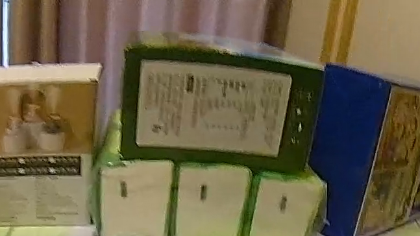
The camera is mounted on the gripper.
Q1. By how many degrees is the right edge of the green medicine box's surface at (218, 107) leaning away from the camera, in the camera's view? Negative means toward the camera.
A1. 9

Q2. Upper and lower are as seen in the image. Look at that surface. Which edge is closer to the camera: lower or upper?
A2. The upper edge.

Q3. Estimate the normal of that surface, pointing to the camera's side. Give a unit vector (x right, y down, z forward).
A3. (0.13, 0.22, -0.97)

